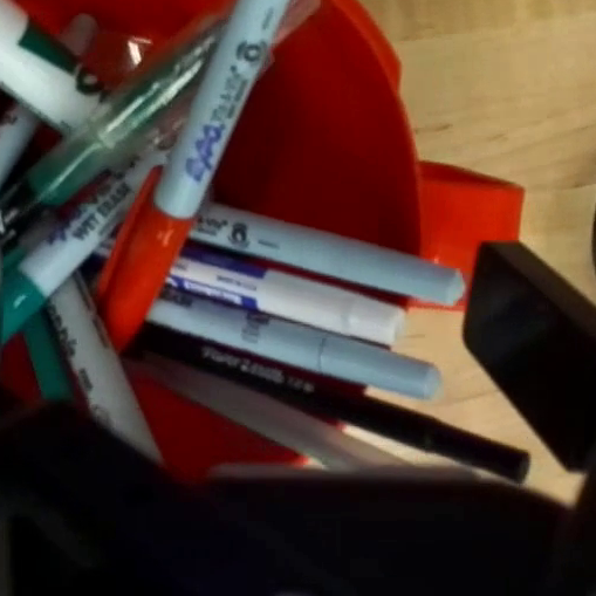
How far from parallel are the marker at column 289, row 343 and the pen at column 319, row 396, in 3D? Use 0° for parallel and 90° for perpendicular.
4 deg.

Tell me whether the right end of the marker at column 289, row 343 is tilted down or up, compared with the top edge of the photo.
Down.

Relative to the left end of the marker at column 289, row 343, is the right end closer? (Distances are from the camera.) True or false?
True.

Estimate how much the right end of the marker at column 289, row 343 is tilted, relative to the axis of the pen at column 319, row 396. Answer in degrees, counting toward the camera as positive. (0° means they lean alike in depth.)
-3

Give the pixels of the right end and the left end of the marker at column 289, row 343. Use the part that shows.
column 440, row 386 and column 152, row 304

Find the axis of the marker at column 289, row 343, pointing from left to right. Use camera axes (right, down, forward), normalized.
[0.91, 0.22, -0.35]

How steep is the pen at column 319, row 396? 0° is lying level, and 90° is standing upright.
40 deg.

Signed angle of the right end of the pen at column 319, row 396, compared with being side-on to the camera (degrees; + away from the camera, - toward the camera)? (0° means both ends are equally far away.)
-22

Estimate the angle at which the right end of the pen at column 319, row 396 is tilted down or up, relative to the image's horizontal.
Down by 20 deg.

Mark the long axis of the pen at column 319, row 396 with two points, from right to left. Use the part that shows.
column 528, row 470 and column 139, row 332

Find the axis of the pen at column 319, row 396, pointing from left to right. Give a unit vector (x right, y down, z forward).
[0.88, 0.24, -0.40]

